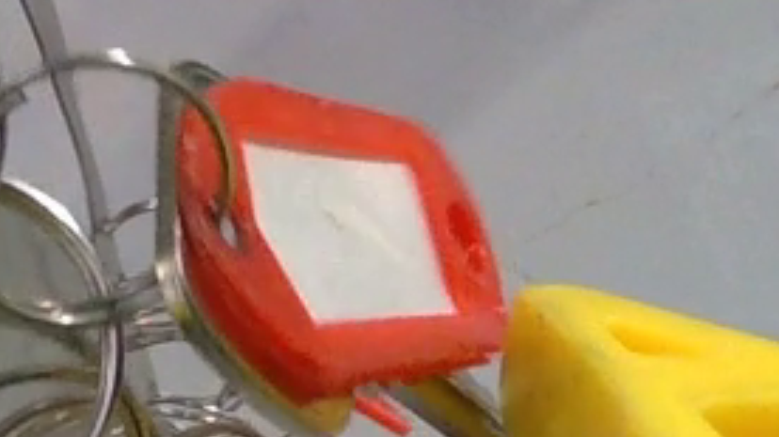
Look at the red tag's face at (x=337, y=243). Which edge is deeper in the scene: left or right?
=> the right edge
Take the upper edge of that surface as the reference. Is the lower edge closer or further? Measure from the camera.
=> closer
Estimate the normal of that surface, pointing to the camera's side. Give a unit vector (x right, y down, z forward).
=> (0.69, -0.44, -0.58)
